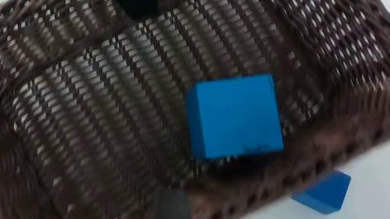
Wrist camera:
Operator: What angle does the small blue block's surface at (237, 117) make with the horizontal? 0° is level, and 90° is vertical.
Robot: 4 degrees
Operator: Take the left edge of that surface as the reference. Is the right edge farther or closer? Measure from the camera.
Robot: farther
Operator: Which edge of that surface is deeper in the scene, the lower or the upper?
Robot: the upper edge
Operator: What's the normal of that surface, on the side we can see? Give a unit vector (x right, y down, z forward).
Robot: [0.16, -0.26, -0.95]
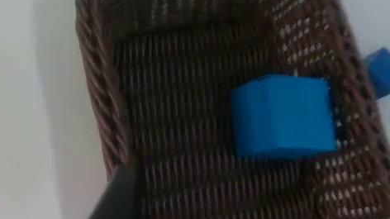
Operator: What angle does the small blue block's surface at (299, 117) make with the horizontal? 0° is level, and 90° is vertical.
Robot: 6 degrees
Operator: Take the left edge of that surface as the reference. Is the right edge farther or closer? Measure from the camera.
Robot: farther
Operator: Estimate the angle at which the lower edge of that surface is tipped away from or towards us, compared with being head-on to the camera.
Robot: towards us by 13 degrees
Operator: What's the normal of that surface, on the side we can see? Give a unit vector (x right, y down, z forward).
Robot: [0.39, -0.20, -0.90]
